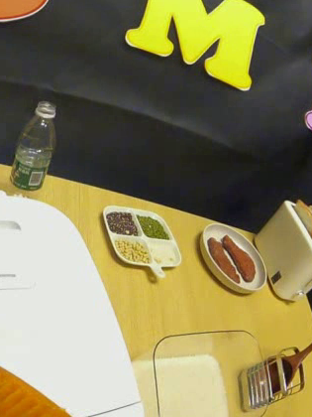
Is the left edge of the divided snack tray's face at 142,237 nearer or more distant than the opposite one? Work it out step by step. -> Normal (right, down, forward): (0.44, -0.73, -0.52)
Result: nearer
